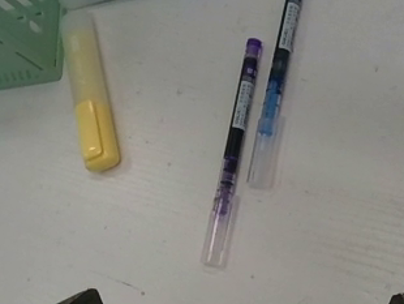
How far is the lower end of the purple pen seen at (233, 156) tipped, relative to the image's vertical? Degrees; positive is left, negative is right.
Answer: 11
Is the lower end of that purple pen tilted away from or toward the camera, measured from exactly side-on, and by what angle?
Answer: Toward the camera by 12 degrees.
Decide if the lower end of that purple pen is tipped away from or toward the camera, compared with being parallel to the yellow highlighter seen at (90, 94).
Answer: Away from the camera.
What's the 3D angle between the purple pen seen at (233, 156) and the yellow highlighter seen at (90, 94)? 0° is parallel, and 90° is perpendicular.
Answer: 29 degrees.
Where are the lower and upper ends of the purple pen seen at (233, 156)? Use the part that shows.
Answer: (212, 267) and (255, 39)
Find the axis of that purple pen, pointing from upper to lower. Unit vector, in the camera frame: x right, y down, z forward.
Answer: x=-0.19, y=0.96, z=-0.19
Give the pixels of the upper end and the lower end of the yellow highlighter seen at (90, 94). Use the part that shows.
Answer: (75, 11) and (104, 171)
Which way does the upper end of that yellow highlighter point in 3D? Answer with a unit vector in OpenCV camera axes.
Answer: x=-0.21, y=-0.86, z=0.46
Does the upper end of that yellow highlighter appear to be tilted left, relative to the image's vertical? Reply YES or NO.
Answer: YES
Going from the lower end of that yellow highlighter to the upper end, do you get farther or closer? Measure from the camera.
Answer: Farther.
